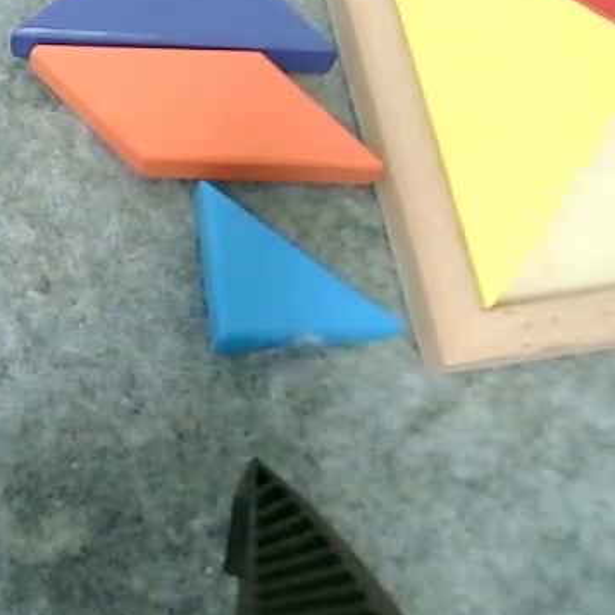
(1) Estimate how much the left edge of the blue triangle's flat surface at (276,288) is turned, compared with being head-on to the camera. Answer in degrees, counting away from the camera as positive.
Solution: -12
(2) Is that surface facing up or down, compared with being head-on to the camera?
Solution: up
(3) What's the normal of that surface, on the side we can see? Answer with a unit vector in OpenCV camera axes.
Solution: [0.22, -0.35, -0.91]
